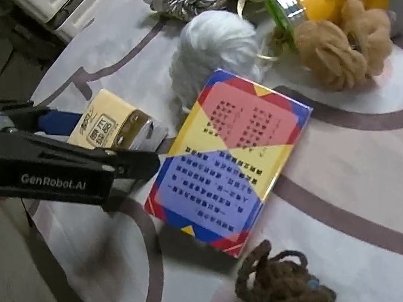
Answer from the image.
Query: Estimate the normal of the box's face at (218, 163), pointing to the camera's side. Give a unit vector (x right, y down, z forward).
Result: [-0.28, -0.15, -0.95]
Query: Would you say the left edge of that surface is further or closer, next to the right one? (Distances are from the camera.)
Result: further
